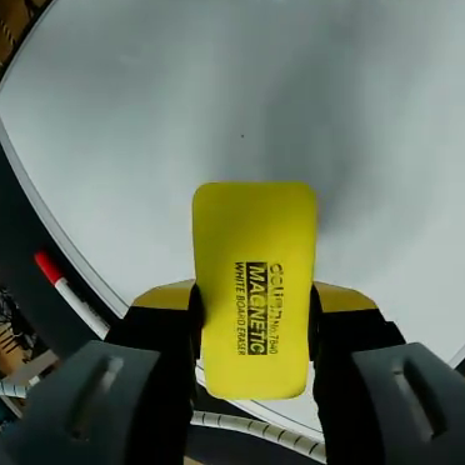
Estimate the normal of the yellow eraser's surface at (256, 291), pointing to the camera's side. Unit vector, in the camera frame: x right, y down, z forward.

x=-0.08, y=0.11, z=-0.99

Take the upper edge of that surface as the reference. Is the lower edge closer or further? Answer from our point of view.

Further.

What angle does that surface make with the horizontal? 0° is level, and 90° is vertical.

8°.

